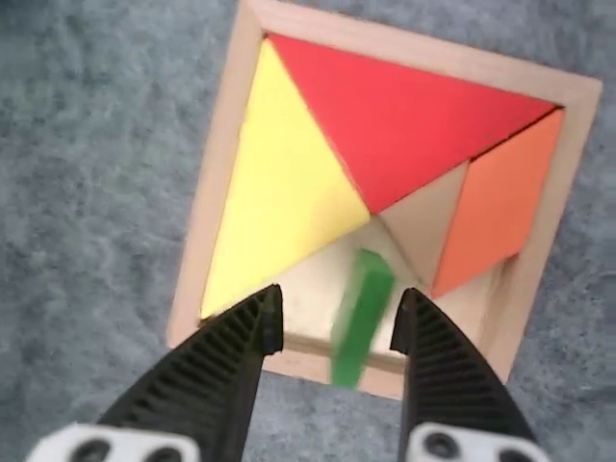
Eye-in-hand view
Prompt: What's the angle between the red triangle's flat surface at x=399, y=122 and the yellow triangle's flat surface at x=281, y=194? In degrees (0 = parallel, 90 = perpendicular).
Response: 3°

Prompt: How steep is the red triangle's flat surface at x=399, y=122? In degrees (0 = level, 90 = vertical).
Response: 1°

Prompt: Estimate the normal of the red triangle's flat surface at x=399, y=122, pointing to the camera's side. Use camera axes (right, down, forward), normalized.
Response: [-0.06, 0.09, -0.99]

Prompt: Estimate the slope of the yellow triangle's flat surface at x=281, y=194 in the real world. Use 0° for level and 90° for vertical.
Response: 2°

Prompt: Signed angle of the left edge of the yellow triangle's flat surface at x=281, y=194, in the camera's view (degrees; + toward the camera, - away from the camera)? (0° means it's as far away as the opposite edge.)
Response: -7

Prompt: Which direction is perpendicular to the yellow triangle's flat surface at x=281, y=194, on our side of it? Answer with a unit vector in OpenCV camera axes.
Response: [-0.05, 0.14, -0.99]

